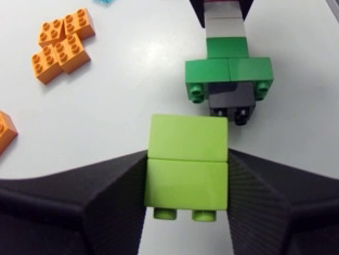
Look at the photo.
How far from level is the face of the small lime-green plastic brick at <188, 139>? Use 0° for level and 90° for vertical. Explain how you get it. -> Normal (right, down, forward): [-0.10, -0.29, -0.95]
Up: [-0.15, -0.29, -0.95]
Result: 3 degrees
